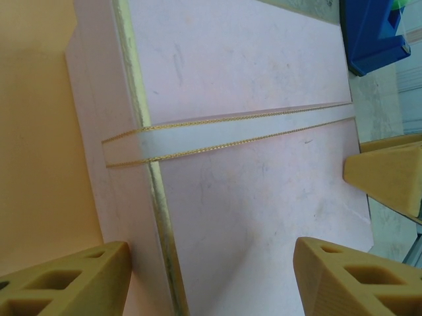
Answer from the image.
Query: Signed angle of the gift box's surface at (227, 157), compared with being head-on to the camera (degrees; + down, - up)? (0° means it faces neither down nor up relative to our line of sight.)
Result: -5
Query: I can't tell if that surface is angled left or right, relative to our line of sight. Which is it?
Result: Right
